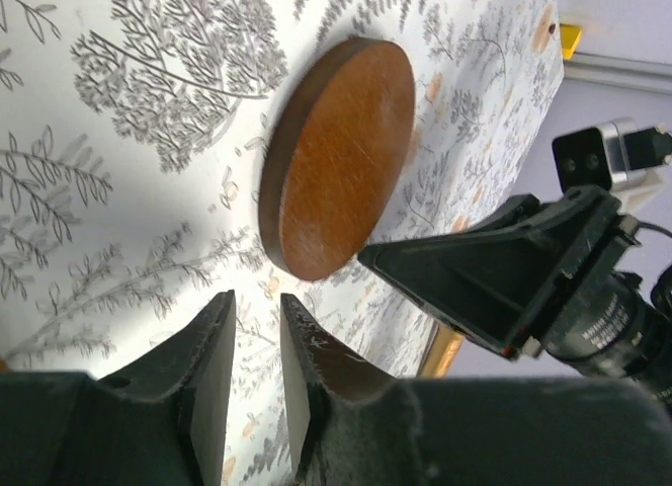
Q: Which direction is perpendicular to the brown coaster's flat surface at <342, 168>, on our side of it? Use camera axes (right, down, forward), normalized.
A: x=0.82, y=0.39, z=-0.41
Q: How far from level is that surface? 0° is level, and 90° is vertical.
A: 0°
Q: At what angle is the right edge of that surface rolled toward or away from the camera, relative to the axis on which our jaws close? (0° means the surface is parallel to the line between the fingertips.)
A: 48° away
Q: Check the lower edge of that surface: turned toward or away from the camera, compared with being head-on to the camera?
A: away
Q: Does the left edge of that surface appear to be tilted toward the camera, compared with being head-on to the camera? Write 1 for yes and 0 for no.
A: 1
